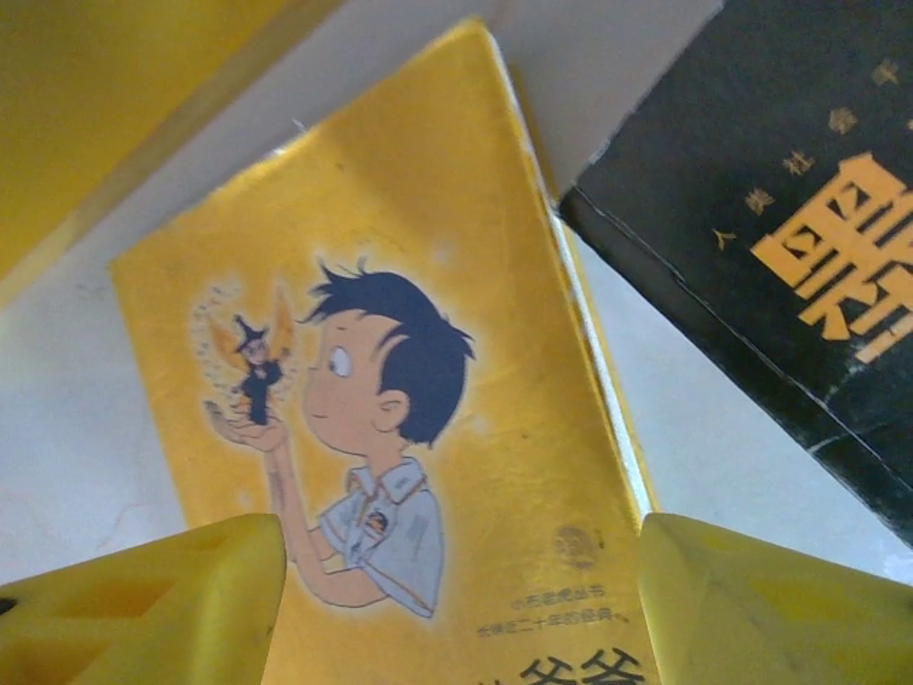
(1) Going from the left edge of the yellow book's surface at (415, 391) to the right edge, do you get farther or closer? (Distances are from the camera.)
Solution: Closer.
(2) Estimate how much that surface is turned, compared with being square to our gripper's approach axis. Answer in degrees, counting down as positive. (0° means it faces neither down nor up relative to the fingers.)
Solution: -15
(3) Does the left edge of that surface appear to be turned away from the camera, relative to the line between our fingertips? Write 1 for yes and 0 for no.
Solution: 1
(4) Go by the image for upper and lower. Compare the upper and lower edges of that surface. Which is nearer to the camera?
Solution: The upper edge.
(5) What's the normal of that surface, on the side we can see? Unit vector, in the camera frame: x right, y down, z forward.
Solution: [-0.48, 0.17, -0.86]
